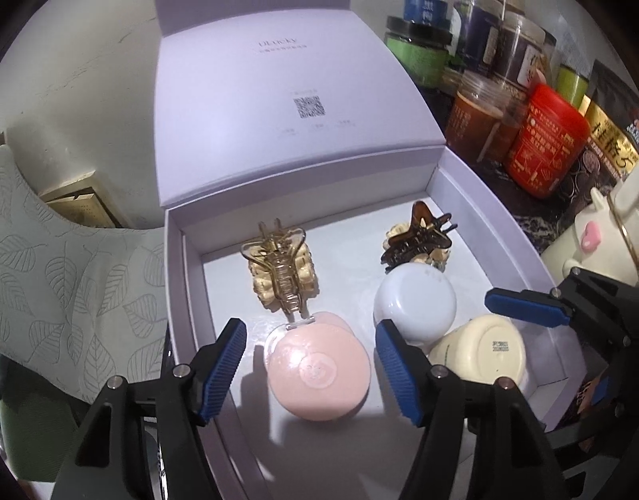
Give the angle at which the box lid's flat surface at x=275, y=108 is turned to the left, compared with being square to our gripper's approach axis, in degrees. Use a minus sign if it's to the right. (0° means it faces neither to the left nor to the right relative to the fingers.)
-9

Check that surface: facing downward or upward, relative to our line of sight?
Up.

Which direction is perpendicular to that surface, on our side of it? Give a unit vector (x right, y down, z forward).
[0.18, -0.12, -0.98]

